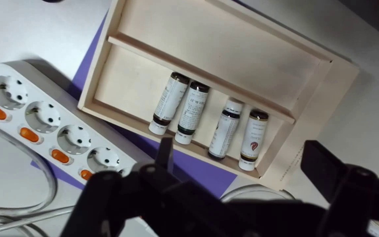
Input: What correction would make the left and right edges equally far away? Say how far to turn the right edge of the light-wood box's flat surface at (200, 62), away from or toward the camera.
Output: turn it toward the camera by 3°
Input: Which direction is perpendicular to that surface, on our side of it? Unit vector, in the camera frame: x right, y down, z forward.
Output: x=0.00, y=0.31, z=-0.95
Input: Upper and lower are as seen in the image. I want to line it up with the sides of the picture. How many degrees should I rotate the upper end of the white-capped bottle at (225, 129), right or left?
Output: turn it left by 22°
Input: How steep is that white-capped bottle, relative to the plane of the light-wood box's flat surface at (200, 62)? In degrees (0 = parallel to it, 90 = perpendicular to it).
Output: 3°
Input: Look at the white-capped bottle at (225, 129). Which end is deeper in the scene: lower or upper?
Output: lower
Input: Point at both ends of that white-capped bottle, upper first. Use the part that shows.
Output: (237, 99) and (214, 158)
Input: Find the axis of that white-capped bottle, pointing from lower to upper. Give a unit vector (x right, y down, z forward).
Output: x=0.32, y=-0.91, z=-0.24
